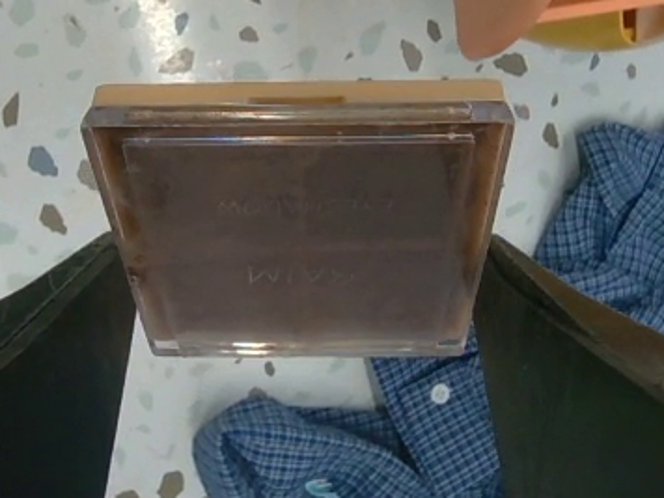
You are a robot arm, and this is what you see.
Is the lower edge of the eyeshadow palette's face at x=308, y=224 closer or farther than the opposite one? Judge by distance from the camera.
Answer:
Farther
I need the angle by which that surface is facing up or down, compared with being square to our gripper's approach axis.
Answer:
Up by 9 degrees
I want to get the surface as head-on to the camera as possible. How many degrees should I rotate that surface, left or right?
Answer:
Turn it right by 1 degree
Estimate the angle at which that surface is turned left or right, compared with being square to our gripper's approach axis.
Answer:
Left by 1 degree
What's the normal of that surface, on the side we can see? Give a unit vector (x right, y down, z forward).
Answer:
(0.01, 0.74, -0.67)
